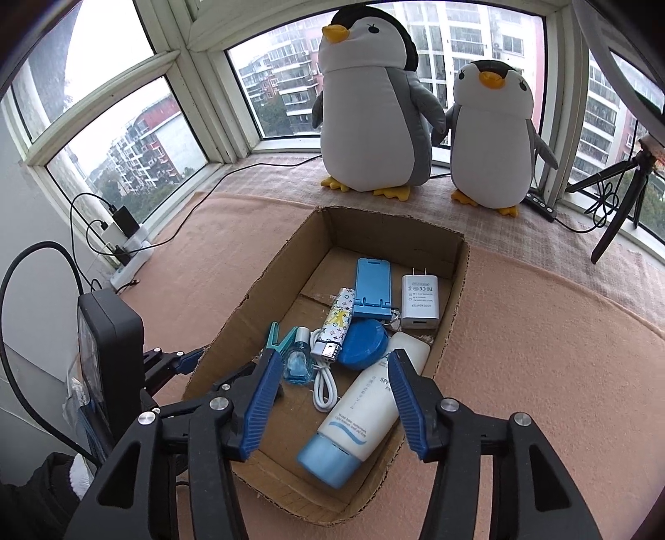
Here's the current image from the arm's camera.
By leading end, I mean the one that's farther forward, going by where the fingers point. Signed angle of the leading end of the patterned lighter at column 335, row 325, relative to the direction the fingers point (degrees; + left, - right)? -21
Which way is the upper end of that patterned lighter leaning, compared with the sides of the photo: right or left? Right
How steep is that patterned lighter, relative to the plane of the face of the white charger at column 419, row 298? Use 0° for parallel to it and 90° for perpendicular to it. 11°
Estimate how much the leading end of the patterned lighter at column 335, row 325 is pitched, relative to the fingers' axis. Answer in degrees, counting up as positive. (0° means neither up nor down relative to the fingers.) 33
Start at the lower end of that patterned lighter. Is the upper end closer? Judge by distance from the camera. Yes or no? No
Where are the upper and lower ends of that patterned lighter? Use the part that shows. column 349, row 288 and column 321, row 362
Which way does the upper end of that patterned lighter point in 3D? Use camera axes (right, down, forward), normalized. (0.31, -0.66, 0.69)
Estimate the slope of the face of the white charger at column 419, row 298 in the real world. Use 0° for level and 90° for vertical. 1°
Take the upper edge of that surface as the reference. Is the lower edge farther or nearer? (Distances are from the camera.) Nearer
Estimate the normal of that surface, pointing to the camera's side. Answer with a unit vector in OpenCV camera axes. (-0.22, -0.60, -0.76)
